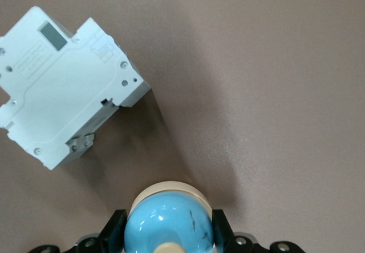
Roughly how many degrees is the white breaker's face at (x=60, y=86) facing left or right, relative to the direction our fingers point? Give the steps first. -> Normal (right, down, forward): x=0.02, y=0.06, z=-1.00
Fingers: x=0.00, y=-0.06, z=1.00
Result: Right by 1 degree.
